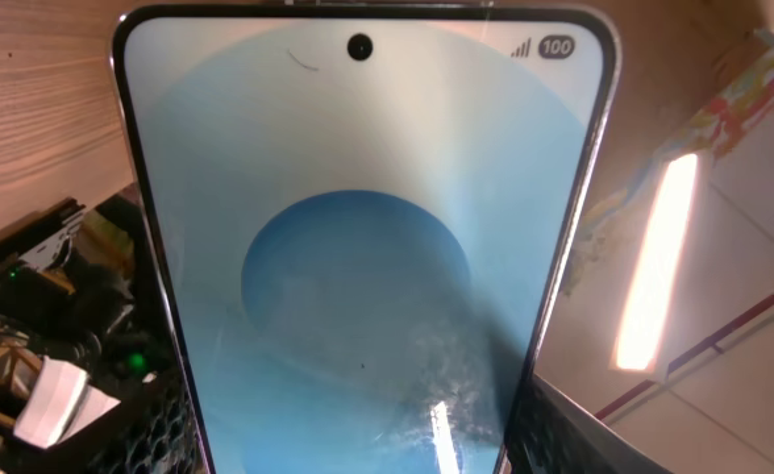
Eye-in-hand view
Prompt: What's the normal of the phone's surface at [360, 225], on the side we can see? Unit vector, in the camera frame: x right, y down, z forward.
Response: x=0.02, y=0.44, z=-0.90

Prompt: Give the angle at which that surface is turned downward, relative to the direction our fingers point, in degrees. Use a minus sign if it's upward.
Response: 0

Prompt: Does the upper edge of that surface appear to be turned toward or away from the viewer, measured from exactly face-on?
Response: Toward

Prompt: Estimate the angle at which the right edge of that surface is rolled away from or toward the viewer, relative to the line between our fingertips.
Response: Toward by 3 deg

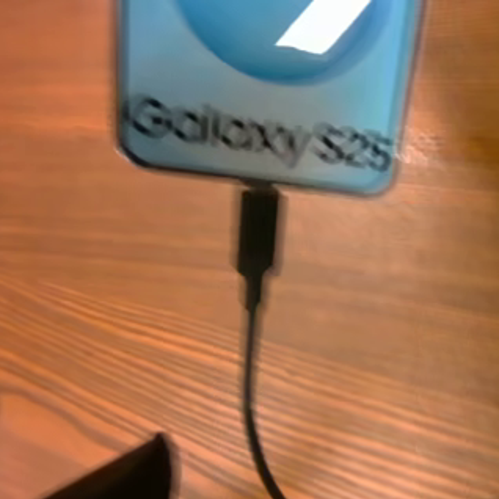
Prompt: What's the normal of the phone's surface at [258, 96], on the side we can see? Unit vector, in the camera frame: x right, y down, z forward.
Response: x=0.00, y=0.16, z=-0.99

